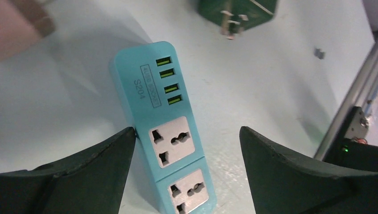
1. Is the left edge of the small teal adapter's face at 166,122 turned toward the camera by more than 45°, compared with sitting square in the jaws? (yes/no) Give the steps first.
Normal (right, down, forward): x=0.46, y=0.04, z=-0.88
Line between the fingertips: x=1.00, y=0.00, z=0.00
Result: no
